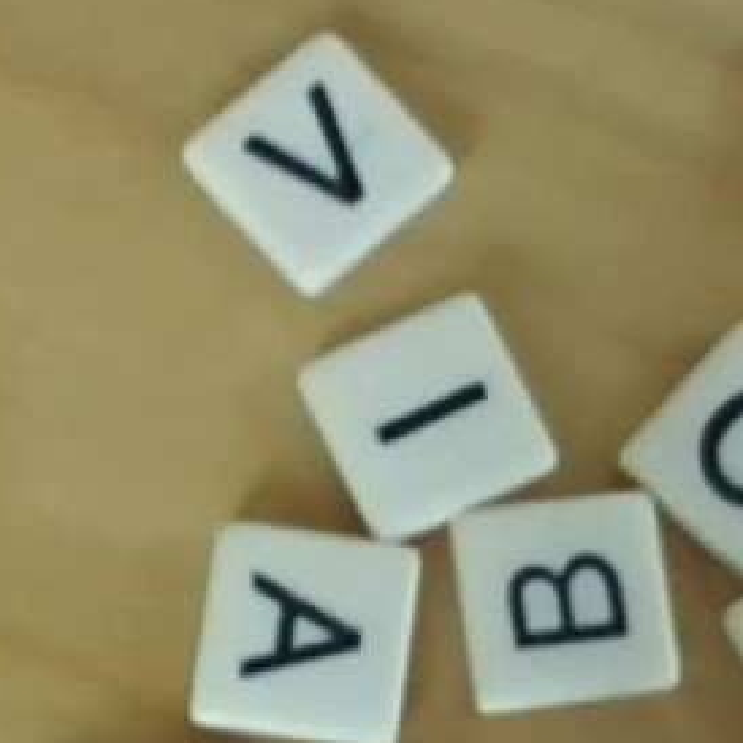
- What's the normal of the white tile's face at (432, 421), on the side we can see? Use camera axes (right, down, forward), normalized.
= (0.05, -0.33, -0.94)
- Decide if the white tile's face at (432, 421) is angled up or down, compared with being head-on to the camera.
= Up.
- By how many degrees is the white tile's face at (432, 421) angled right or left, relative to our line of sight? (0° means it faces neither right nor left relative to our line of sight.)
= Right by 5 degrees.
